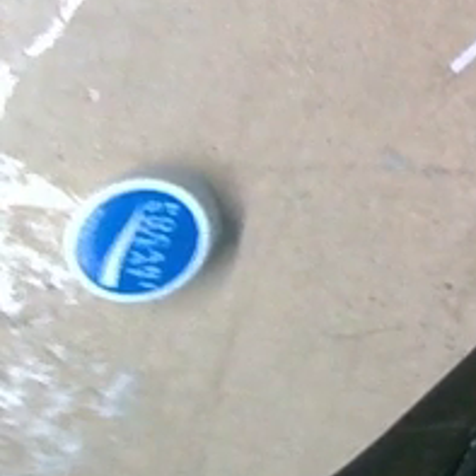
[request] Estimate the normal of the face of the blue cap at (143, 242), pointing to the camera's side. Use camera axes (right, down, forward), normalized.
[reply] x=-0.06, y=0.20, z=-0.98
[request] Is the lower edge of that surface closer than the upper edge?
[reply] no
